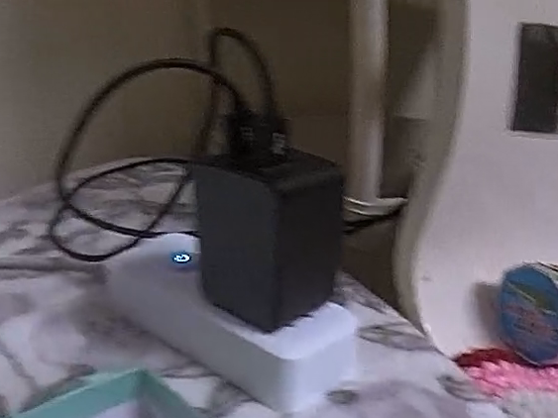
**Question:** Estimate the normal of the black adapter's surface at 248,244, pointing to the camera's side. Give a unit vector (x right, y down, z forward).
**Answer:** (-0.63, 0.29, -0.72)

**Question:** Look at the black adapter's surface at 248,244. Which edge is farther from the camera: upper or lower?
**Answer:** lower

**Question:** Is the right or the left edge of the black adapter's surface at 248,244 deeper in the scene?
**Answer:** left

